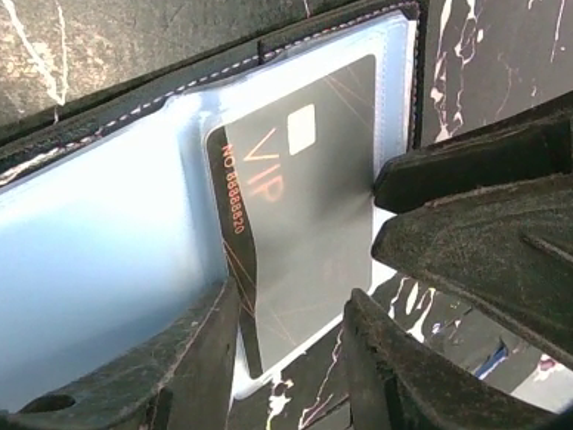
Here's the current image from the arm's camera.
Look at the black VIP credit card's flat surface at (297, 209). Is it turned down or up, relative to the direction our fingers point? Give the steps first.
Normal (right, down, forward): [0.66, 0.39, -0.64]
Fingers: [0.02, -0.75, 0.66]
Result: up
